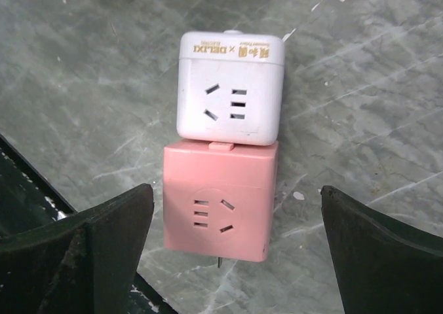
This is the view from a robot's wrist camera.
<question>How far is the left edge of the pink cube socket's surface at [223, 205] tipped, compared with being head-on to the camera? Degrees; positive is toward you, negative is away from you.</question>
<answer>-12</answer>
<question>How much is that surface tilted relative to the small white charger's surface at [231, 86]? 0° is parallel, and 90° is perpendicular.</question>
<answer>2 degrees.</answer>
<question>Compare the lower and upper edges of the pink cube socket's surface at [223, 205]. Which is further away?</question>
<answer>Lower.</answer>
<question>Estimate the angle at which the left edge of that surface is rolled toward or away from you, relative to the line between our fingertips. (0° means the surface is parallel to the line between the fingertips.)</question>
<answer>Away by 7 degrees.</answer>
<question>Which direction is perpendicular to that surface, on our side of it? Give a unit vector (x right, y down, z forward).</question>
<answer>x=-0.21, y=0.18, z=-0.96</answer>
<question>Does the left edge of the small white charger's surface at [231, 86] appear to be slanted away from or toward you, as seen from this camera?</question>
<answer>Away.</answer>
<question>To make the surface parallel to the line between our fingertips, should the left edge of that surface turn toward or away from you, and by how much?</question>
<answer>Turn it toward me by 5 degrees.</answer>
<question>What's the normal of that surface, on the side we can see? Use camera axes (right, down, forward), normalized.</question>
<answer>x=-0.18, y=0.15, z=-0.97</answer>
